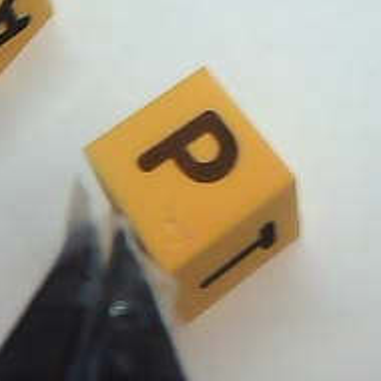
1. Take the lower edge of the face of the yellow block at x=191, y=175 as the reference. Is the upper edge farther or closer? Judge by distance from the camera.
farther
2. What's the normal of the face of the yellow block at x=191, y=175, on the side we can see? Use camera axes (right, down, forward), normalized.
(-0.10, -0.39, -0.92)
